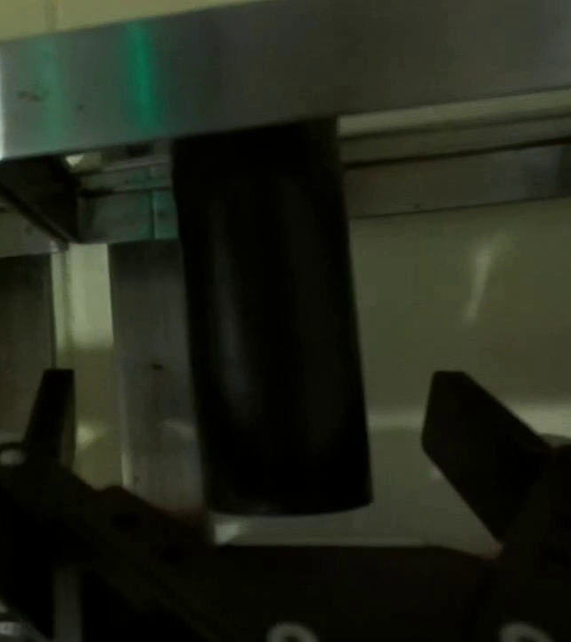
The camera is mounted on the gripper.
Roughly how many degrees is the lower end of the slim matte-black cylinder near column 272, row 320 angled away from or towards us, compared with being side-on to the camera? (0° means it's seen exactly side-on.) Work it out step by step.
Ends: lower column 293, row 514; upper column 251, row 128
Axis, upper to lower (right, down, forward): [0.11, 0.99, -0.01]
Result: Towards by 1 degree
